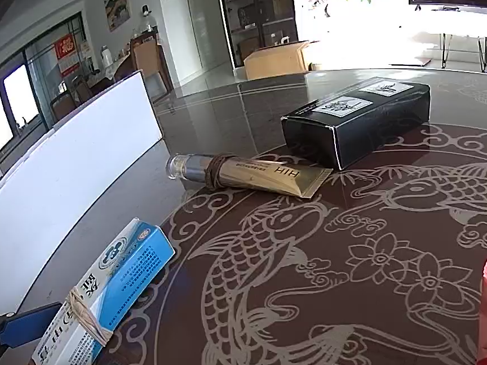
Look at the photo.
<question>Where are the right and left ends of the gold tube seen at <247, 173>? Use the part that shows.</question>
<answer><329, 186> and <166, 166></answer>
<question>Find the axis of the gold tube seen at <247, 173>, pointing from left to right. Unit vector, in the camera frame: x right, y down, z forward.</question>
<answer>x=0.84, y=0.14, z=-0.52</answer>
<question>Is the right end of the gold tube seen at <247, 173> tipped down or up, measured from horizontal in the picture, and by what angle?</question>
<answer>7° down</answer>
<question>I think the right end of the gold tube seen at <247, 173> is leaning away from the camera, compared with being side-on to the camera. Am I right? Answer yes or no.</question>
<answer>no</answer>
